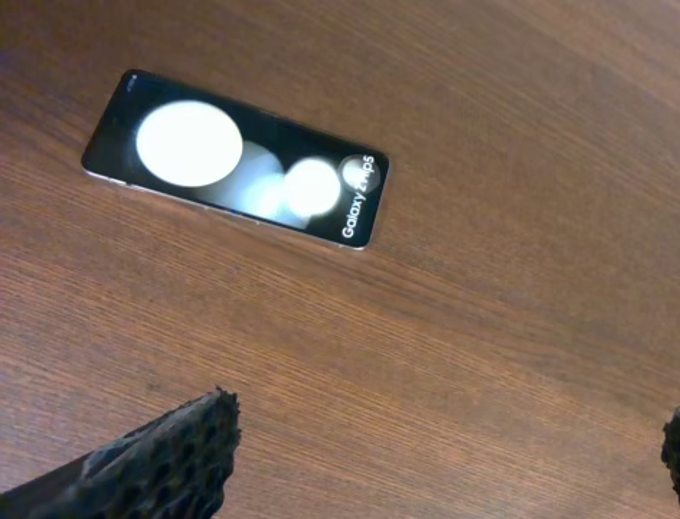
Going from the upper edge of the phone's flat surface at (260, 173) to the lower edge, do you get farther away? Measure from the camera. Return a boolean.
false
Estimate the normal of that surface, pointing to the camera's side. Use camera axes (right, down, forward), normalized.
[0.09, -0.23, -0.97]
